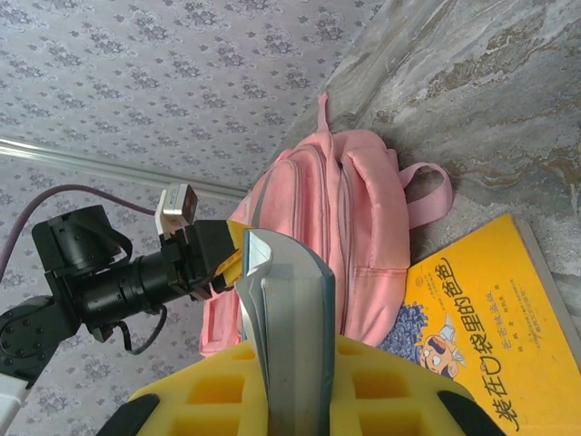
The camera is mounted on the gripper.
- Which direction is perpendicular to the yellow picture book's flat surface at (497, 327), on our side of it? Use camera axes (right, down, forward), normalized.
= (-0.91, -0.14, -0.40)
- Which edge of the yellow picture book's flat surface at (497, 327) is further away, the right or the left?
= left
